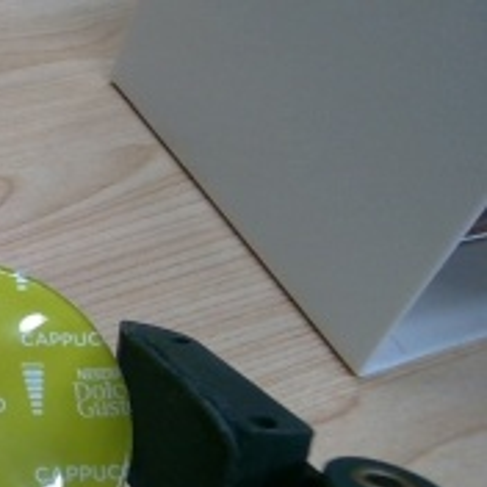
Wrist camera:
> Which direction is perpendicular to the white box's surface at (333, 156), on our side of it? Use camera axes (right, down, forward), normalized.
(-0.72, 0.18, -0.67)
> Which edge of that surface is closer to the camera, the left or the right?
right
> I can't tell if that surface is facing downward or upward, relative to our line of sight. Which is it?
down
